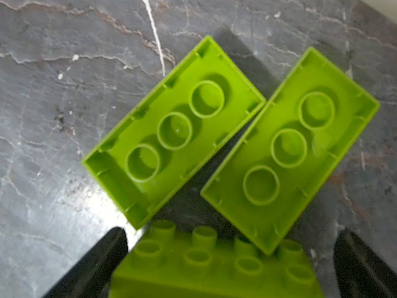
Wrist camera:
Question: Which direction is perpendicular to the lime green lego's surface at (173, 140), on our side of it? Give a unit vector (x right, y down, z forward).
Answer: [-0.17, 0.14, -0.98]

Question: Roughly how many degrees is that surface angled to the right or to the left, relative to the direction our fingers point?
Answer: Left by 3 degrees

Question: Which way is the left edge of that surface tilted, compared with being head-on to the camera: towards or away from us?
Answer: Away

